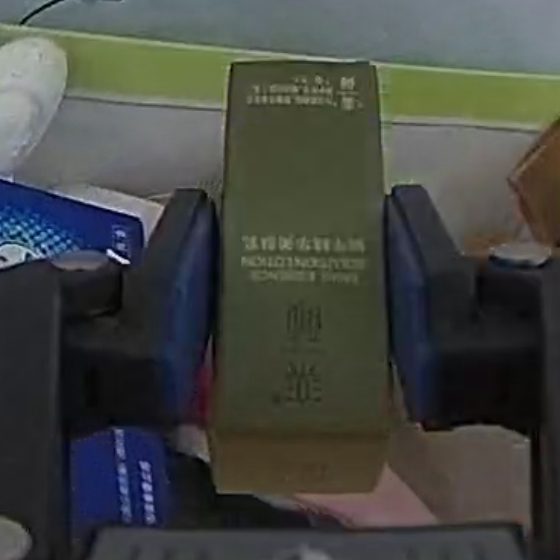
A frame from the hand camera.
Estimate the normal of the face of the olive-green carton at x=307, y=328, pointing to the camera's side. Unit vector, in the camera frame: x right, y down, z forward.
(0.01, -0.49, -0.87)
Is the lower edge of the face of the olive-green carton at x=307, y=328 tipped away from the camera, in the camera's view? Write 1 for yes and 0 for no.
0
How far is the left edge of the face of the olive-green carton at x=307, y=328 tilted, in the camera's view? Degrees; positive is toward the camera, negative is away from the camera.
2
